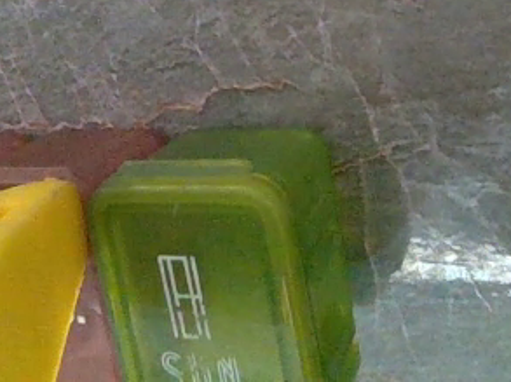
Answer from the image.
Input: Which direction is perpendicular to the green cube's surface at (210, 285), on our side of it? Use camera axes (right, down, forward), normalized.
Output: (-0.31, 0.45, -0.84)
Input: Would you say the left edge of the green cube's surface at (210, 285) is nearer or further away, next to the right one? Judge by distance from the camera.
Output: Further away.
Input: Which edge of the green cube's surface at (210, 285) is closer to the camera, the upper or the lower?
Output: The upper edge.
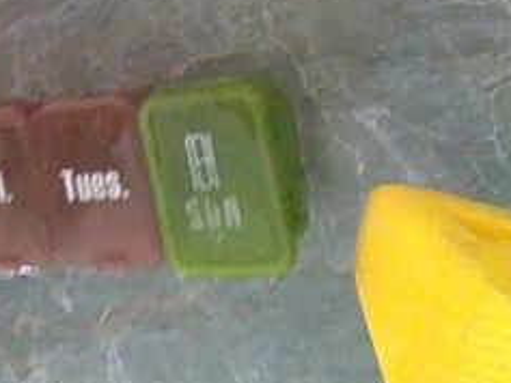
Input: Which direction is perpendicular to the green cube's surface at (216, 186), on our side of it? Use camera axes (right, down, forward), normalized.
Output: (-0.21, 0.26, -0.94)
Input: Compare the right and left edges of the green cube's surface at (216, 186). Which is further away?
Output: The left edge.
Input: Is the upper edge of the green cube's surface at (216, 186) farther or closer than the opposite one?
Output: Closer.
